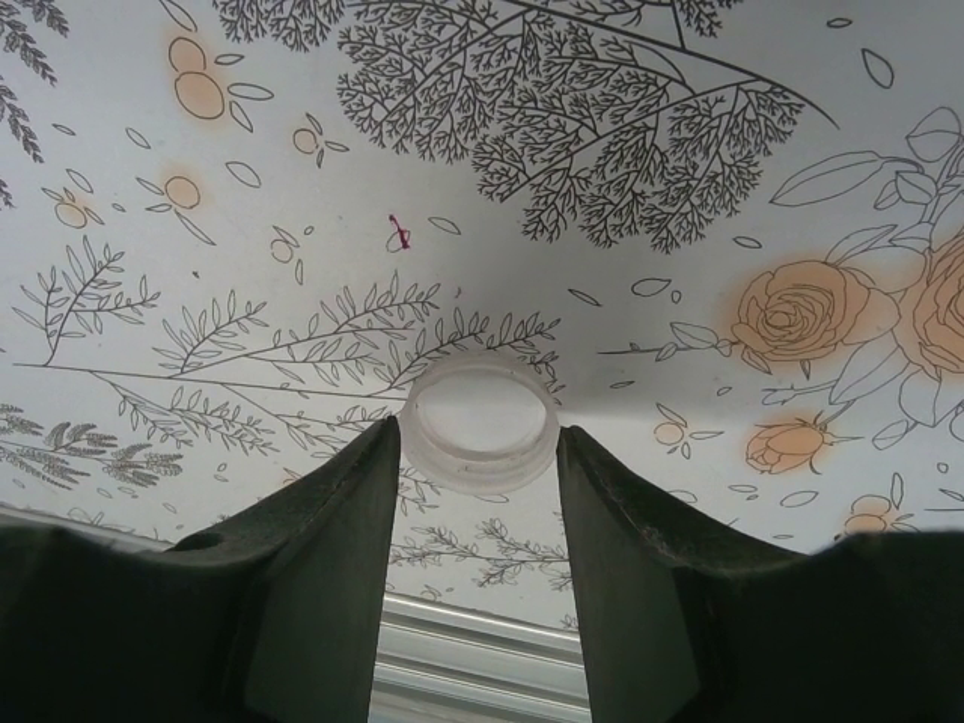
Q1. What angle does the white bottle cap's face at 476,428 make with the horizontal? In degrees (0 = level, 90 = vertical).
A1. 0°.

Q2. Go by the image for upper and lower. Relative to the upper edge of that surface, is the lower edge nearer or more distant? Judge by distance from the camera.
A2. More distant.

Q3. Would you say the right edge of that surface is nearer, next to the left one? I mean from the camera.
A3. Yes.

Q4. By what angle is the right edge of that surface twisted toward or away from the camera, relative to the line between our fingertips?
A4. 8° toward.

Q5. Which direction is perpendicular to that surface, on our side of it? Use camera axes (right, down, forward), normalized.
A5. [-0.15, 0.54, -0.83]

